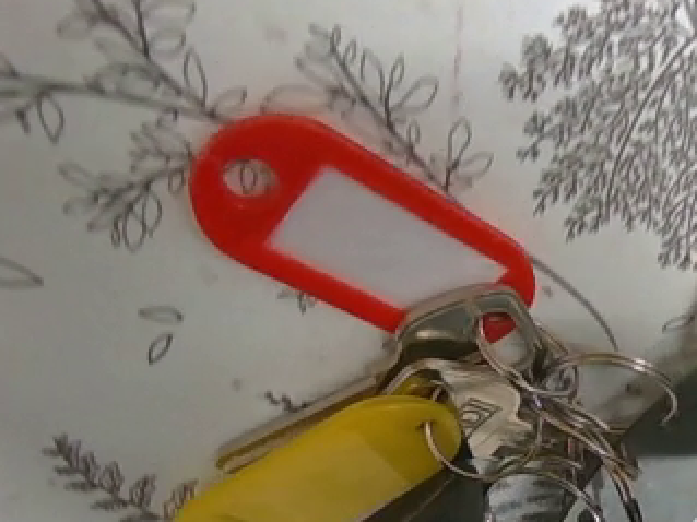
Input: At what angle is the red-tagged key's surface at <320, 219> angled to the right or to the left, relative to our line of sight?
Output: To the right by 4°
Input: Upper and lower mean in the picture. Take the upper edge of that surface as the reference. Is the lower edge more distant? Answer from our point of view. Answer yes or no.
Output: Yes
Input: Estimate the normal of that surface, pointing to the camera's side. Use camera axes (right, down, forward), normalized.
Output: [0.09, 0.49, -0.87]
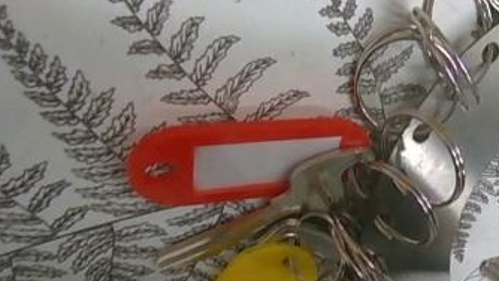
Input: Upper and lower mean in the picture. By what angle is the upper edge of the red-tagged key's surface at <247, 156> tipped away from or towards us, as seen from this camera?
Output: Towards us by 36°
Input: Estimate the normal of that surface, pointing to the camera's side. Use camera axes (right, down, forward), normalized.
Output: [0.17, 0.56, -0.81]
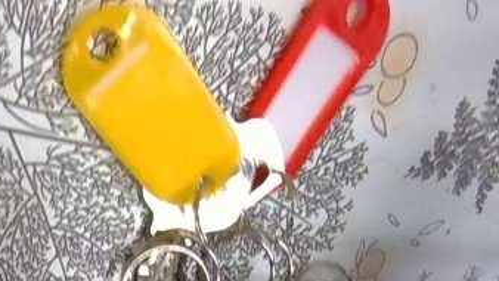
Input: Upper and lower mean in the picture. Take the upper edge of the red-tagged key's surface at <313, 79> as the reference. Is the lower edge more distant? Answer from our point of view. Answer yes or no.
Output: Yes
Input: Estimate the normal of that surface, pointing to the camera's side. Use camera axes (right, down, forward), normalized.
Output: [0.55, 0.28, -0.79]
